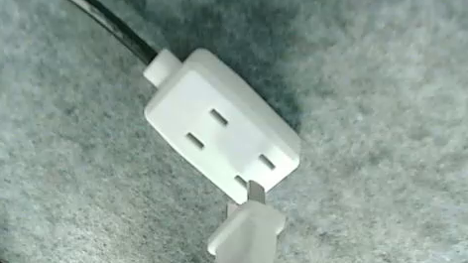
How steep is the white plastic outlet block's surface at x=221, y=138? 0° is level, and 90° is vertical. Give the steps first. Normal (right, down, forward): [-0.18, 0.40, -0.90]
Up: [-0.15, 0.41, -0.90]
Result: 2 degrees
